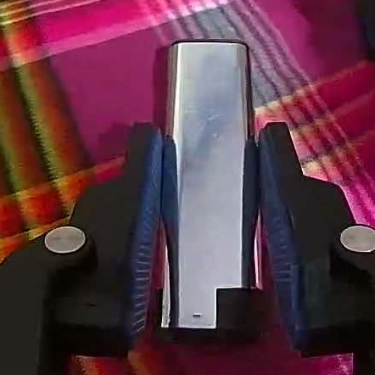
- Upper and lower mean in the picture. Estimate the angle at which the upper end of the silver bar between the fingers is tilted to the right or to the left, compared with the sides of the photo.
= 0°
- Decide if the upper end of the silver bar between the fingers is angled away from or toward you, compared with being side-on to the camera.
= away from me
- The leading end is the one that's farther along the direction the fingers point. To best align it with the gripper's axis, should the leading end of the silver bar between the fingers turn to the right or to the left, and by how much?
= turn it to the left by 1°
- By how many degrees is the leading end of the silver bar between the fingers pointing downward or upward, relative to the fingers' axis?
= upward by 35°
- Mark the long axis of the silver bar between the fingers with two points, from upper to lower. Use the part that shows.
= (212, 39) and (210, 341)
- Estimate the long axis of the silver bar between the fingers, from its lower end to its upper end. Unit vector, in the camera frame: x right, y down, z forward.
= [0.03, -0.94, 0.33]
